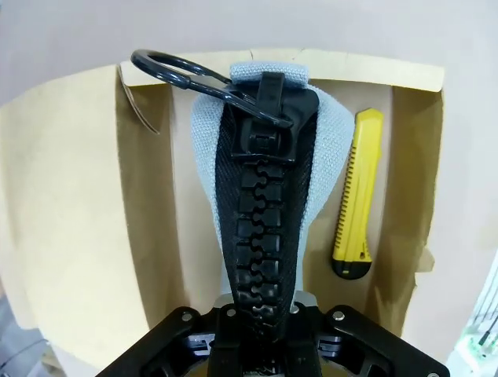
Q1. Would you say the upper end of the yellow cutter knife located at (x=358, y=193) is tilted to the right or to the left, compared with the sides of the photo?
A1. To the right

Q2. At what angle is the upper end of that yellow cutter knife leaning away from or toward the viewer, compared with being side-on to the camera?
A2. Toward the viewer by 10 degrees

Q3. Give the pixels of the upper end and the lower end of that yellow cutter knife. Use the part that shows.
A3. (x=369, y=108) and (x=342, y=278)

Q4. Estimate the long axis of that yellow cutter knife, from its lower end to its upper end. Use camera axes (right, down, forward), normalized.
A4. [0.09, -0.98, -0.18]

